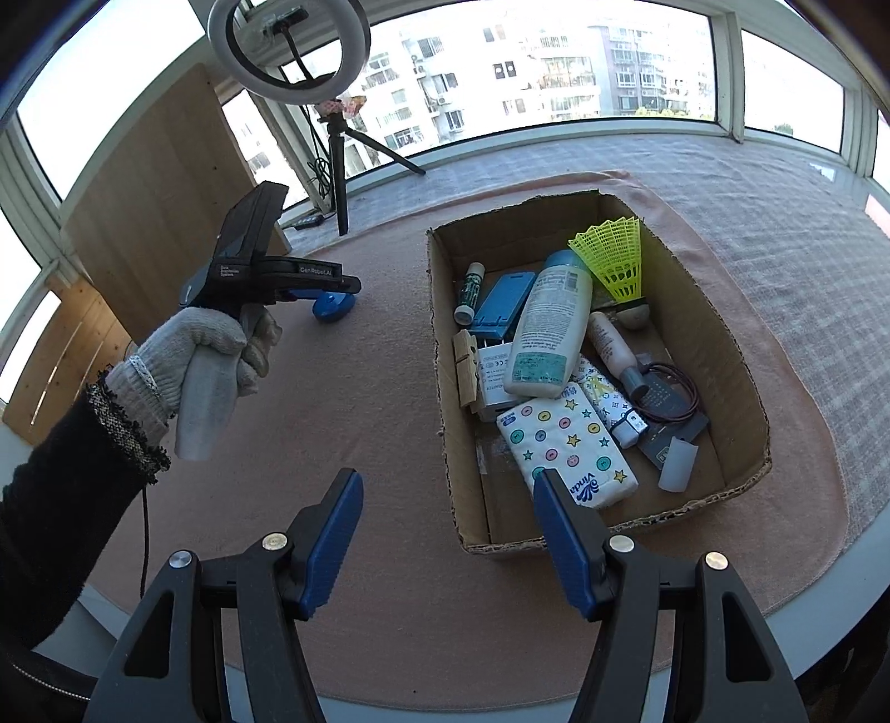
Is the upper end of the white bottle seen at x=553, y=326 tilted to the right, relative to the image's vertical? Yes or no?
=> yes
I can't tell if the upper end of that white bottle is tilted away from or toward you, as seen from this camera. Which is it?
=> away from me
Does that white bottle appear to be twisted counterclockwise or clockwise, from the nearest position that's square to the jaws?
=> clockwise
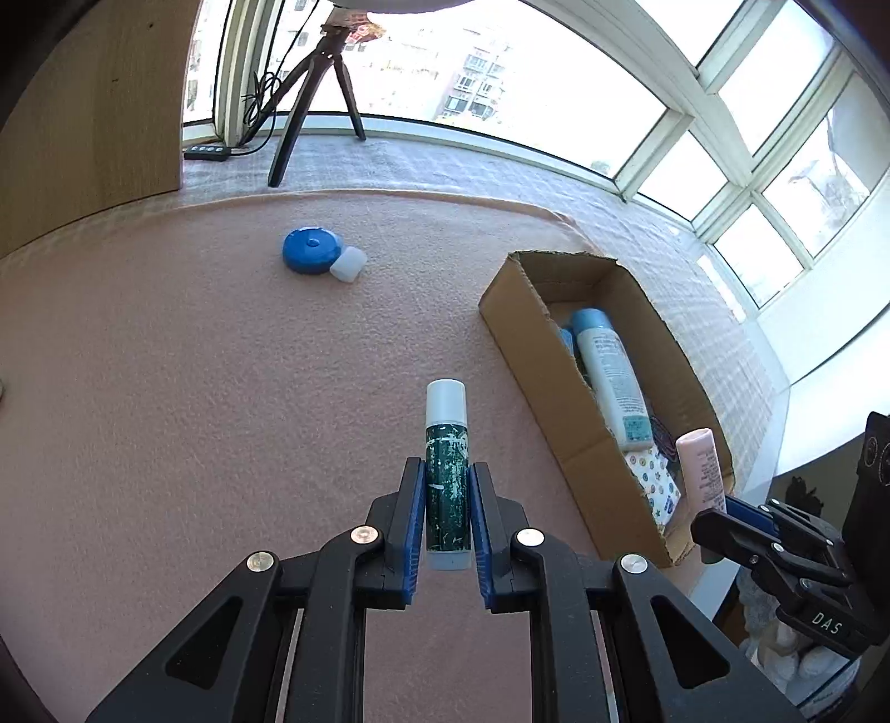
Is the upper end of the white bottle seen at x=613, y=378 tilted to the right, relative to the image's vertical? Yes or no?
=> no
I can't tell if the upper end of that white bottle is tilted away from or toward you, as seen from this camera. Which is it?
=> away from me
